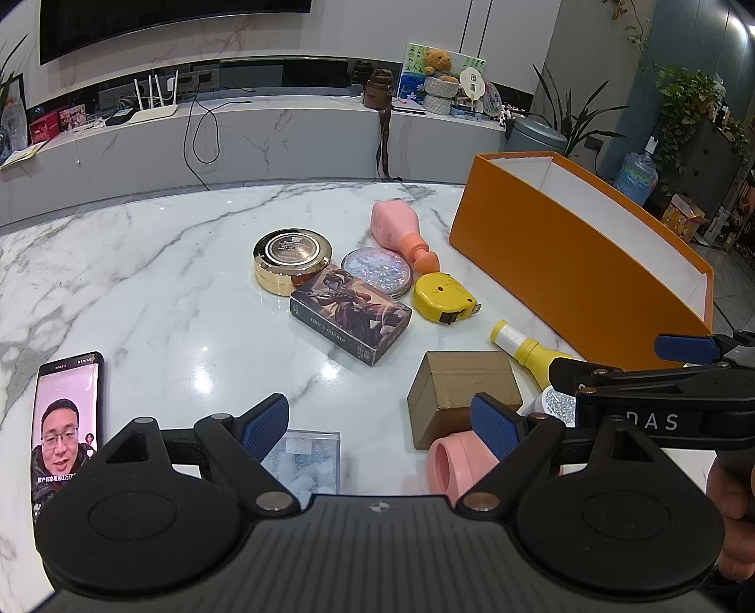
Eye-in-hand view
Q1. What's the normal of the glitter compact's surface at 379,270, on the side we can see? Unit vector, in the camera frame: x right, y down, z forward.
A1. x=0.12, y=-0.71, z=-0.70

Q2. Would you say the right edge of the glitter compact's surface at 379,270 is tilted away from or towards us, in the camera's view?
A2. Away from us

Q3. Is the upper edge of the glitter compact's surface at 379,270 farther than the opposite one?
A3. Yes

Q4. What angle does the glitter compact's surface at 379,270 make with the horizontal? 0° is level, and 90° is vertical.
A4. 1°

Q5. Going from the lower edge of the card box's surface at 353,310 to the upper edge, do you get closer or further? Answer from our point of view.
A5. Further

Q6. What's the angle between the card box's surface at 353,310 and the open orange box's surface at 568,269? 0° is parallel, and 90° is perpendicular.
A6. 87°

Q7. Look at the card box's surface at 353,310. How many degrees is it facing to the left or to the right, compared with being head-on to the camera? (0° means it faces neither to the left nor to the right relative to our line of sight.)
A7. To the right by 7°

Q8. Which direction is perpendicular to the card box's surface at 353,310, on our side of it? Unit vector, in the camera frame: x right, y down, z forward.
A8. x=0.14, y=-0.69, z=-0.71

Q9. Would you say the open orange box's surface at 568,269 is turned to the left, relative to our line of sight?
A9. Yes

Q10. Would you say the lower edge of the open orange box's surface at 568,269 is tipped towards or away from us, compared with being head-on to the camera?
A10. Away from us

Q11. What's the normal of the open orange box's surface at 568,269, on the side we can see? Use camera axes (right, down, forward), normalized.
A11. x=-0.77, y=0.33, z=-0.54

